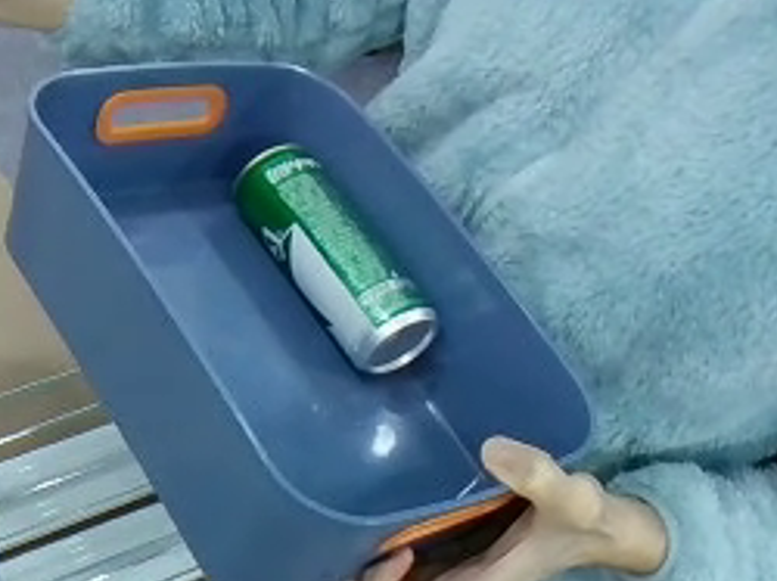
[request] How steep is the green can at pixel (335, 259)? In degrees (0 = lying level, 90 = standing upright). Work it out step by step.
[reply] Ends: upper (252, 161); lower (414, 360)
Axis, lower to upper (right, down, forward): x=-0.56, y=-0.72, z=0.42
Up: x=0.36, y=-0.68, z=-0.64
Result: 1 degree
